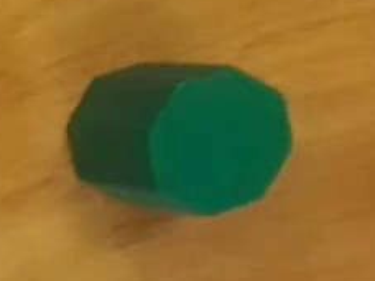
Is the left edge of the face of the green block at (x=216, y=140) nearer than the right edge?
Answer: yes
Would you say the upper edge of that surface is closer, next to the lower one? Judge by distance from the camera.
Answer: yes
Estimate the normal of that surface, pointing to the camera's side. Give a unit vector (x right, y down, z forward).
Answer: x=0.52, y=0.13, z=-0.85
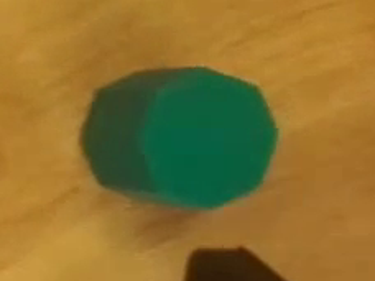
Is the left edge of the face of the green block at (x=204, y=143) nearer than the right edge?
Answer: yes
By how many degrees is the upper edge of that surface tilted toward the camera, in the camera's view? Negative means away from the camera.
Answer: 5
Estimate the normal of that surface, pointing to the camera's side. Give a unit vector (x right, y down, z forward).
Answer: x=0.42, y=0.07, z=-0.90
